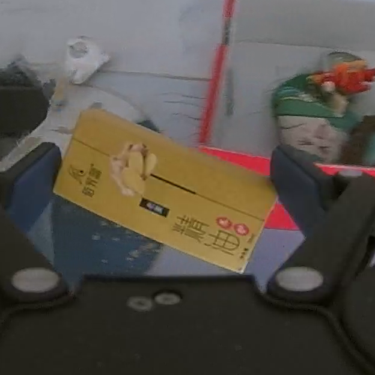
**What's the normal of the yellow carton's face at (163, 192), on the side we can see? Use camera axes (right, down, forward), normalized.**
x=-0.04, y=0.12, z=-0.99

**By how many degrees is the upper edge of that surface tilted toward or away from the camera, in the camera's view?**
8° toward

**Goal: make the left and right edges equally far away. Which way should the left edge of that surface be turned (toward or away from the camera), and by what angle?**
Turn it 6° toward the camera

